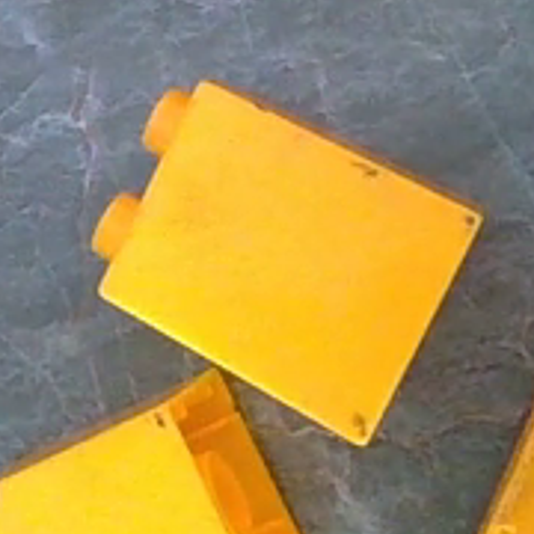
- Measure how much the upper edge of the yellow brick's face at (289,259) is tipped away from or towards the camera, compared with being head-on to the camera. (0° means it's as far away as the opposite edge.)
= Towards the camera by 5°.
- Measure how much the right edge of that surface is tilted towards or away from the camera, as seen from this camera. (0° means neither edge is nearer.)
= Towards the camera by 9°.
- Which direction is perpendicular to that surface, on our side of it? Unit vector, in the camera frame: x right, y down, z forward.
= x=-0.18, y=0.09, z=-0.98
